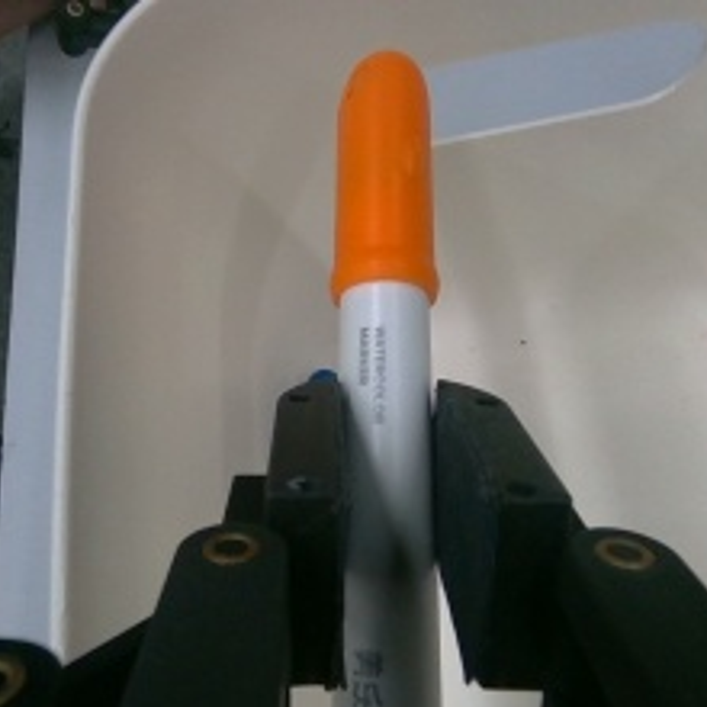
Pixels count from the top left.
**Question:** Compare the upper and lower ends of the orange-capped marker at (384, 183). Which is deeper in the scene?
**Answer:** the upper end

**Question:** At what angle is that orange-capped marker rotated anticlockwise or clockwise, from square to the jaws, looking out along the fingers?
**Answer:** 2 degrees clockwise

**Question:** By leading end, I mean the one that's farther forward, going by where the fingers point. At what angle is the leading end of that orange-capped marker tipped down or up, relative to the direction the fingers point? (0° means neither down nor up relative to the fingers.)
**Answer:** 54 degrees up

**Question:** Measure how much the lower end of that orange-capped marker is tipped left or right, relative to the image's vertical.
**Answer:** 0 degrees

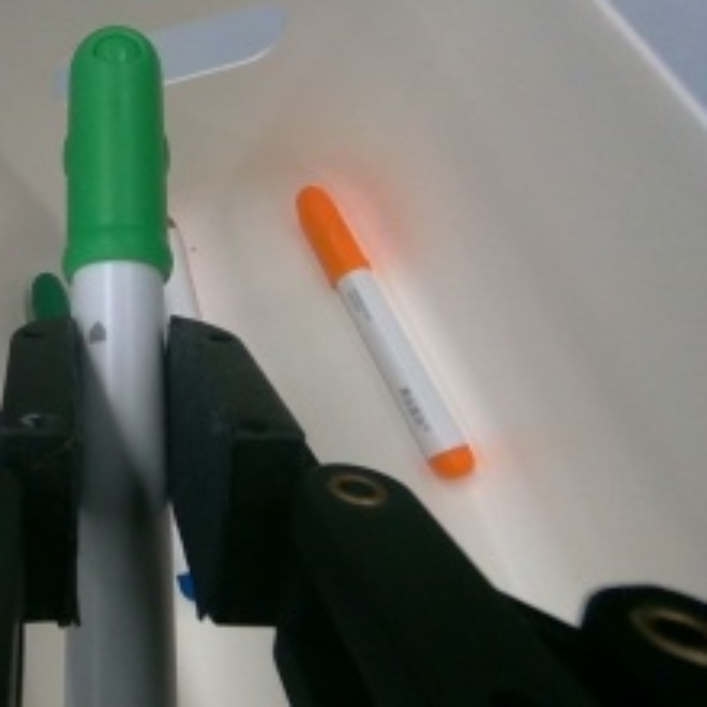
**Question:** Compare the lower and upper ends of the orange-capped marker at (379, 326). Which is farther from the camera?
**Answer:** the upper end

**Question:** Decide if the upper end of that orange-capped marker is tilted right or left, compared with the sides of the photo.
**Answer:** left

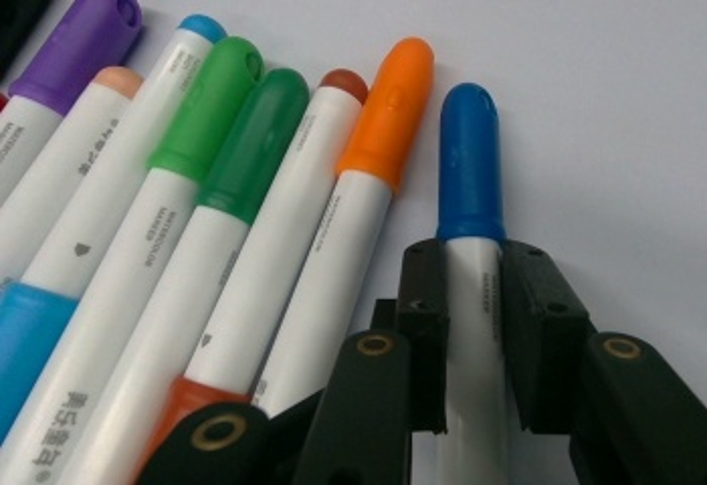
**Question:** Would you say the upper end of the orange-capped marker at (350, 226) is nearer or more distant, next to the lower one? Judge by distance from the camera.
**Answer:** more distant

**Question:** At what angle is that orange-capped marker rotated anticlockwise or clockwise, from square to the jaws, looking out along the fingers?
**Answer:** 19 degrees clockwise

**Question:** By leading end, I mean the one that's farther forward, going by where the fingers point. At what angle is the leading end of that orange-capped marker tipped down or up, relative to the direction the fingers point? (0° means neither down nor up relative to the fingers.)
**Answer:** 54 degrees up

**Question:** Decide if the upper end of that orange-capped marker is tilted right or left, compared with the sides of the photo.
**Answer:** right

